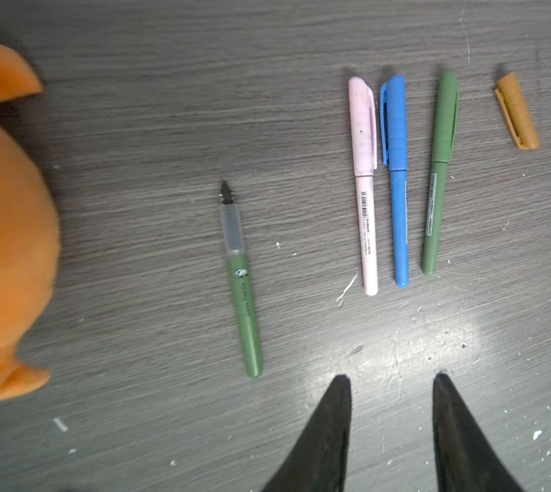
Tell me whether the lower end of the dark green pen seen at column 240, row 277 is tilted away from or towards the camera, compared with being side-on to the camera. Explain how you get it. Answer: Ends: lower column 256, row 377; upper column 224, row 180
Axis, upper to lower (right, down, forward): (0.14, 0.98, 0.13)
Result: away from the camera
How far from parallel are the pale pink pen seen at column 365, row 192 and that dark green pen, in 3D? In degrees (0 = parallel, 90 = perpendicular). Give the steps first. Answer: Ends: upper column 361, row 77; lower column 370, row 295
Axis, lower to upper (right, down, forward): (-0.10, -0.98, -0.19)
Other ends: upper column 224, row 180; lower column 256, row 377
Other axis, lower to upper: (-0.14, -0.98, -0.13)
Result: 4 degrees
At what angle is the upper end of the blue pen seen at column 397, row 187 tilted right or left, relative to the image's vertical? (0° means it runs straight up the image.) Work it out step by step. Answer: Ends: upper column 391, row 75; lower column 403, row 287
Result: 3 degrees left
